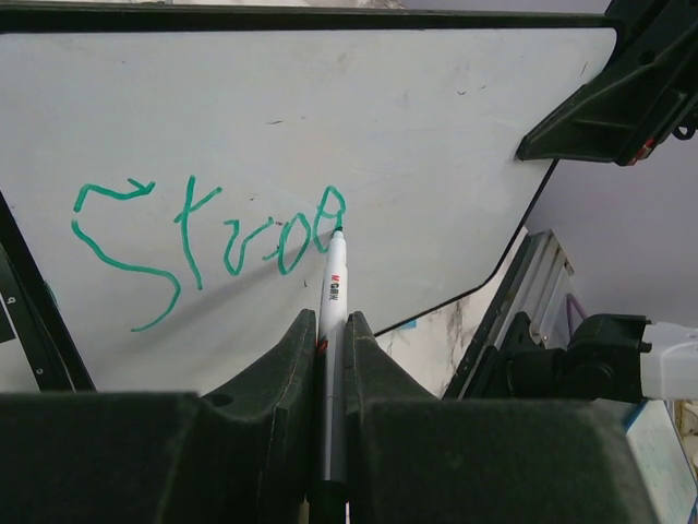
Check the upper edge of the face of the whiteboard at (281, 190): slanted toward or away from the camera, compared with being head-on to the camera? toward
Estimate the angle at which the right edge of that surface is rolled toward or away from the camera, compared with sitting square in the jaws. 33 degrees away
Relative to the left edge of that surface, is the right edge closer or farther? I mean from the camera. farther
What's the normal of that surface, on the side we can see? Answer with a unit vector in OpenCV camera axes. (0.54, 0.64, -0.56)
